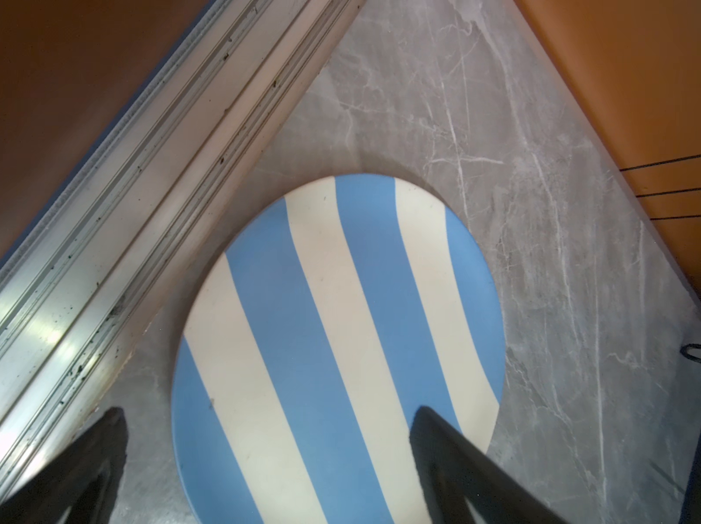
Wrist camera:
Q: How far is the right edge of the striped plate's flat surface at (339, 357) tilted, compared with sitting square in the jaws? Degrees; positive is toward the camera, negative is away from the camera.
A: -20
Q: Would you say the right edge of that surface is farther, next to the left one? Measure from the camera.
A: Yes.
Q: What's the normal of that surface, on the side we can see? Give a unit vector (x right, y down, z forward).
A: [0.57, 0.04, -0.82]
